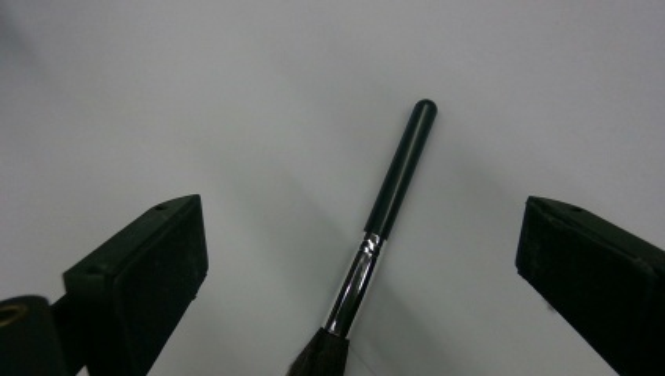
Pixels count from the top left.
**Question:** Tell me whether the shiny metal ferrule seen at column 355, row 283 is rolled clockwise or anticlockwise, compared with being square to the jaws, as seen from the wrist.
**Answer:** Clockwise

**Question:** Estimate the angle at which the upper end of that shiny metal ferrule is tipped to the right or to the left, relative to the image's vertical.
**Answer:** 22° right

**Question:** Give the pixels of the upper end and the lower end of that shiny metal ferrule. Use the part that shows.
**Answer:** column 375, row 234 and column 335, row 335

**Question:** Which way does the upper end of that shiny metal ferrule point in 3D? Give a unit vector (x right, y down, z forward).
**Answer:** (0.40, -0.87, 0.28)

